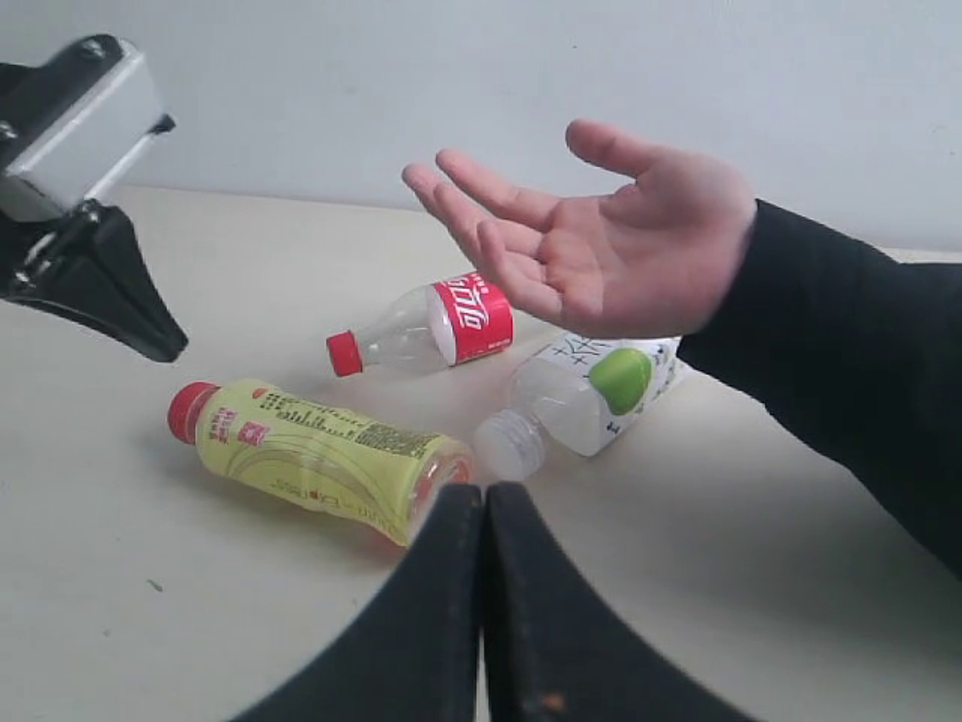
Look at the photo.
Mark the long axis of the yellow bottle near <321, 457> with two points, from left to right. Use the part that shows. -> <170, 407> and <462, 505>
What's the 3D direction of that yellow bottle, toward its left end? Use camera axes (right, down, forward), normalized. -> [-0.87, -0.20, 0.46]
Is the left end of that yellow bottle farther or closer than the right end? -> Farther
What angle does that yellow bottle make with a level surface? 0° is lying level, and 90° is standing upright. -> 2 degrees
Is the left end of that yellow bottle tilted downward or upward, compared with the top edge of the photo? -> Up
